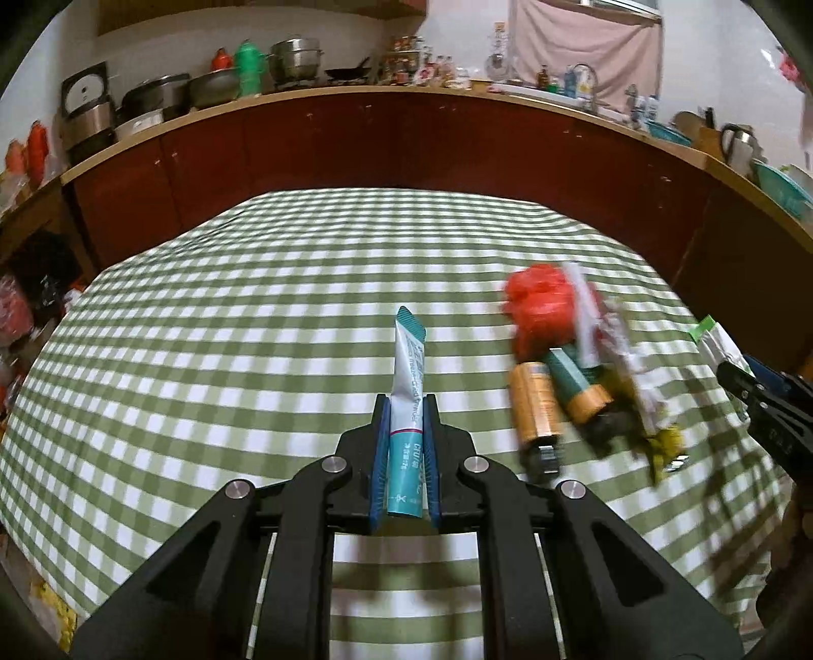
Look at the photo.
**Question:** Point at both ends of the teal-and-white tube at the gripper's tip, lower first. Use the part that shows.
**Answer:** <404, 516> and <411, 306>

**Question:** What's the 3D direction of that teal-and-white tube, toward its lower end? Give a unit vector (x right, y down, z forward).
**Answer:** (-0.03, 0.74, -0.67)

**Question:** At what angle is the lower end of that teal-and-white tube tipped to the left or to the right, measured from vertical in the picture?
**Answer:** To the left by 2 degrees.

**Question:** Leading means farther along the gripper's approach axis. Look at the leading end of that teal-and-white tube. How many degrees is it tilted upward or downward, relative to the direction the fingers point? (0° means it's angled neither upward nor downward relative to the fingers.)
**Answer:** Upward by 32 degrees.

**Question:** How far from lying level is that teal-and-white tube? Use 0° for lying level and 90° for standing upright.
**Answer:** 3 degrees.

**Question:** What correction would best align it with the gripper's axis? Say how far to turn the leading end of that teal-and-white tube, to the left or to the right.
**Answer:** Turn it to the left by 2 degrees.

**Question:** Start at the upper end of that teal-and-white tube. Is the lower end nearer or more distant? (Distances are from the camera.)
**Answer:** Nearer.

